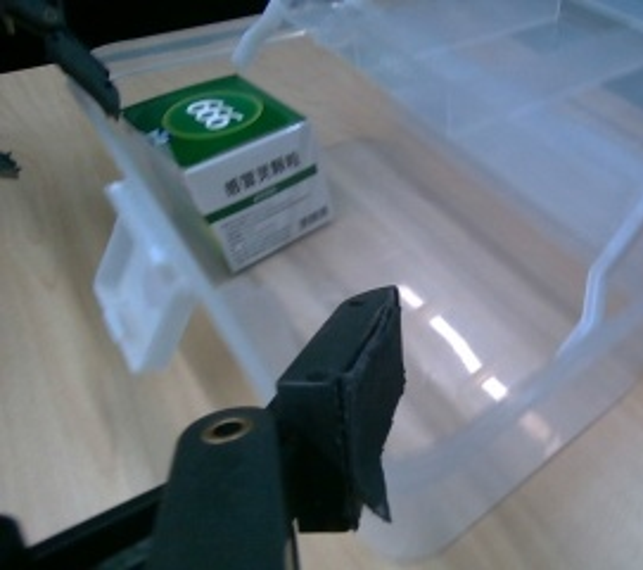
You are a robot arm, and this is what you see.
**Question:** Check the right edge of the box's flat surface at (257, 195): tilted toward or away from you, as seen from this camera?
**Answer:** away

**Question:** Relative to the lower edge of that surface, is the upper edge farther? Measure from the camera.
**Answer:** no

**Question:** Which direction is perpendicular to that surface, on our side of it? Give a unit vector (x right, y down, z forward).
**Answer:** (0.52, 0.51, -0.69)

